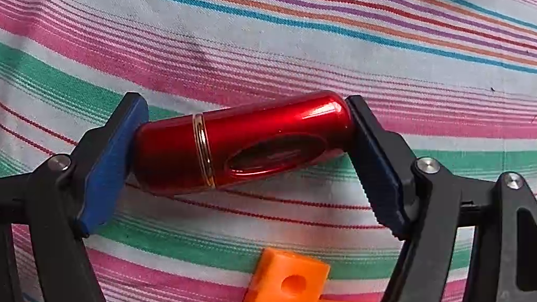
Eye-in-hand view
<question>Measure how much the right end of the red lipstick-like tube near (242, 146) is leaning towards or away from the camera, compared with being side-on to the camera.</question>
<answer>2° away from the camera.</answer>
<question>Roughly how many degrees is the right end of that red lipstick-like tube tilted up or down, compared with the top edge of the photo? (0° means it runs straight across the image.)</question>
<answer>13° up.</answer>
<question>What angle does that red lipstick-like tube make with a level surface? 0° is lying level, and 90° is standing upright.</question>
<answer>2°.</answer>
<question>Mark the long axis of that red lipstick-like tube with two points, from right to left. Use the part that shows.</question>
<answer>(350, 115) and (132, 167)</answer>
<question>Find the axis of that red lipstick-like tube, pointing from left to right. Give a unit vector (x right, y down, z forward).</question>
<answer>(0.96, -0.26, 0.10)</answer>
